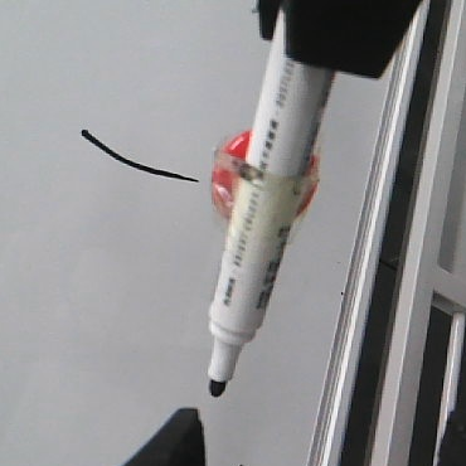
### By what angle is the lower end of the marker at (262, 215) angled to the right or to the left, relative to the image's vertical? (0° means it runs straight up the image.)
Left by 15°.

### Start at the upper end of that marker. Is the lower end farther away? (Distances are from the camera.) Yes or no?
Yes.

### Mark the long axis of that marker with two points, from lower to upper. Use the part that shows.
(214, 396) and (312, 24)

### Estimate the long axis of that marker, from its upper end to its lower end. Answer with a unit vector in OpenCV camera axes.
[-0.22, 0.88, 0.42]

